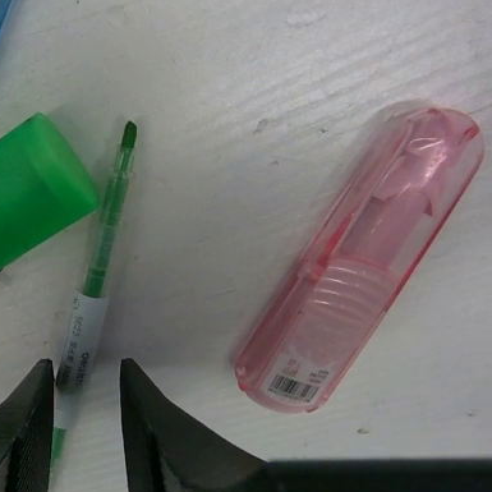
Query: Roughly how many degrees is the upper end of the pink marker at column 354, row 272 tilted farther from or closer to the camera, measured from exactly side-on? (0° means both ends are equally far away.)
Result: 8 degrees closer to the camera
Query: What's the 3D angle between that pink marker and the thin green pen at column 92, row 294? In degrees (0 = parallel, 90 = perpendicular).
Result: 9 degrees
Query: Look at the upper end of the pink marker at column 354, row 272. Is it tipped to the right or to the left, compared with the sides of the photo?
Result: to the right
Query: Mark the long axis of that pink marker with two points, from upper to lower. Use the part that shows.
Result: column 453, row 110 and column 269, row 410
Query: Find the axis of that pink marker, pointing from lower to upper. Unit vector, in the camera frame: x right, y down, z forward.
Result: x=0.43, y=-0.89, z=-0.16
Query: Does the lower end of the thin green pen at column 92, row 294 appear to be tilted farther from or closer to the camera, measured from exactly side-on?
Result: farther from the camera
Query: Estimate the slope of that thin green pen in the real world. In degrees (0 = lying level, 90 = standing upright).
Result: 3 degrees
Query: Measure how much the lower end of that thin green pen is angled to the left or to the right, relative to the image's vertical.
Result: 13 degrees to the left
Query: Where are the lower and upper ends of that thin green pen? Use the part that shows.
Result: column 52, row 464 and column 133, row 122
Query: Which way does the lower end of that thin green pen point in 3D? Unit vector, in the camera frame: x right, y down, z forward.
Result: x=-0.31, y=0.92, z=0.25
